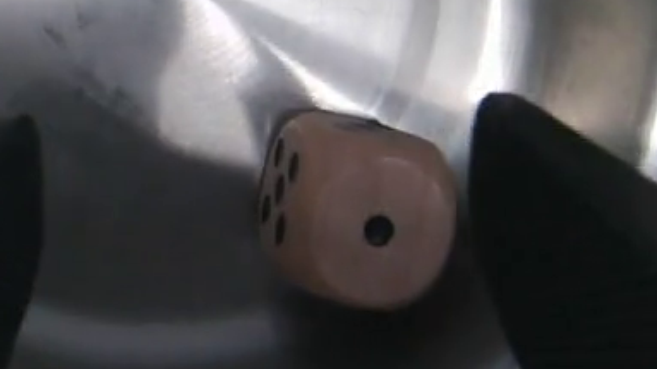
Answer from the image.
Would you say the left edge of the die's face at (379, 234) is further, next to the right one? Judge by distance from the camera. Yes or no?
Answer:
No.
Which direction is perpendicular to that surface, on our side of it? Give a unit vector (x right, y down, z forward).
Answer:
[0.21, 0.11, -0.97]
